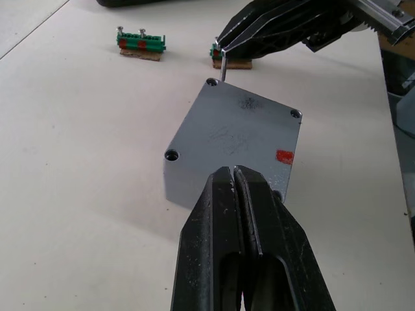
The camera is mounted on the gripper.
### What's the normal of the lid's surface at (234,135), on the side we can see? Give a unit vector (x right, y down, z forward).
[0.10, -0.53, -0.84]

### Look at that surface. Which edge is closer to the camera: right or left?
left

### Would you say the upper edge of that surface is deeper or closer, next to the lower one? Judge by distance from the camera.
deeper

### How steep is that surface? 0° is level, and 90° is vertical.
2°

